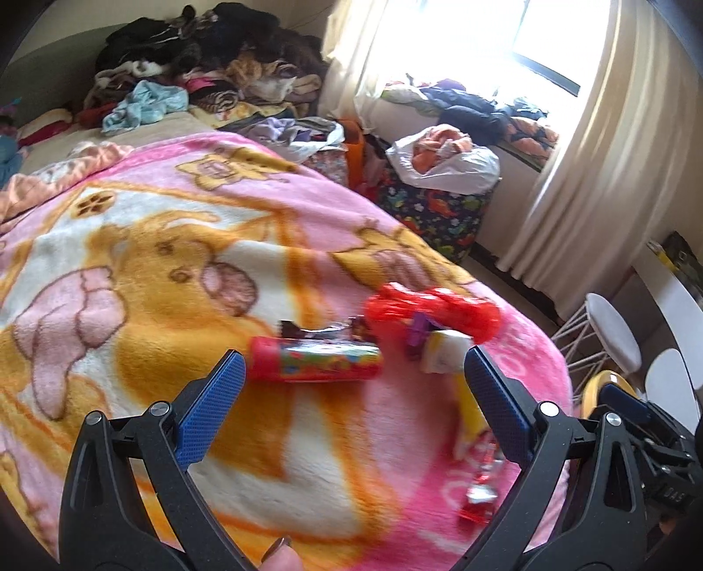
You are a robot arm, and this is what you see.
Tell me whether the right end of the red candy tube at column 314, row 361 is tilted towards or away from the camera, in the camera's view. Away
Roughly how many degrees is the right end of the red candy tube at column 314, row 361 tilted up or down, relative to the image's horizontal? Down by 1 degree
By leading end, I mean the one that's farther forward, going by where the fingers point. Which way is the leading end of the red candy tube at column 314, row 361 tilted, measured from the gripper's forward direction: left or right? Right
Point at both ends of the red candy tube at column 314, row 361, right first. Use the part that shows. column 382, row 361 and column 246, row 358
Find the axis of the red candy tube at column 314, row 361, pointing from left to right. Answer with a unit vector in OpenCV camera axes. x=0.89, y=0.12, z=0.44
